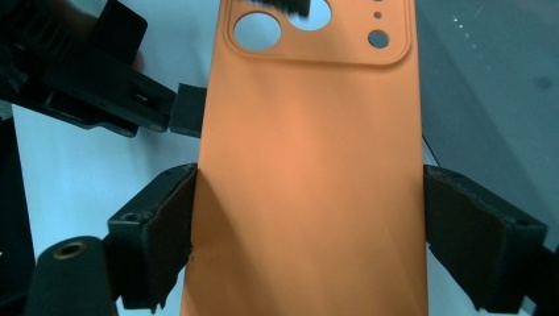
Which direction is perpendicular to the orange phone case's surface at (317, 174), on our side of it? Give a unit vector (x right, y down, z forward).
x=-0.02, y=-0.17, z=-0.99
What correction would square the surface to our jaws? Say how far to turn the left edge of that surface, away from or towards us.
turn it towards us by 2 deg
